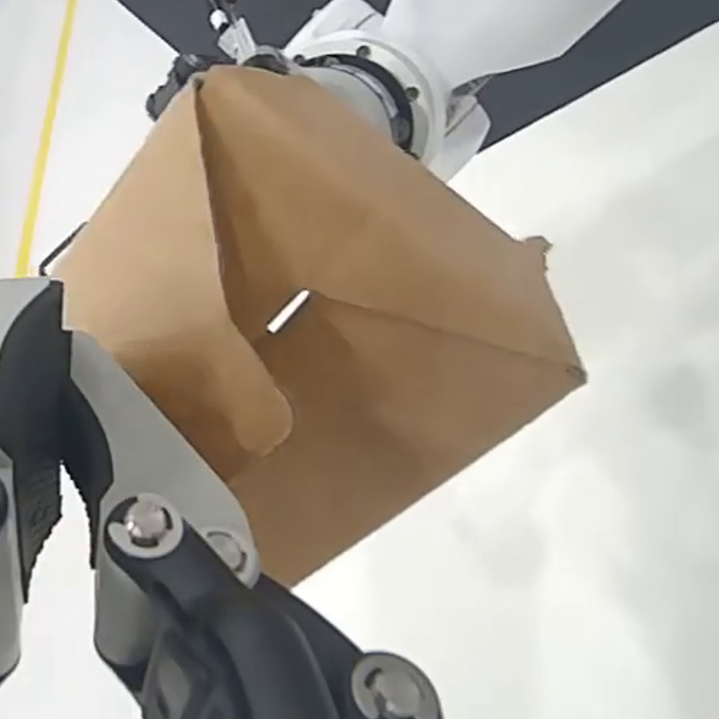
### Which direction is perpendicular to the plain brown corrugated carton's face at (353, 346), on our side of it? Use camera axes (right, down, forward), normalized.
(-0.05, 0.27, -0.96)

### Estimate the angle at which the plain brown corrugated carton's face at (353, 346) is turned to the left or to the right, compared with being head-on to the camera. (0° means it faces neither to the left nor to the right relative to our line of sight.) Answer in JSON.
{"direction": "left", "degrees": 4}

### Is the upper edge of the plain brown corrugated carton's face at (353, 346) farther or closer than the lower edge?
Closer

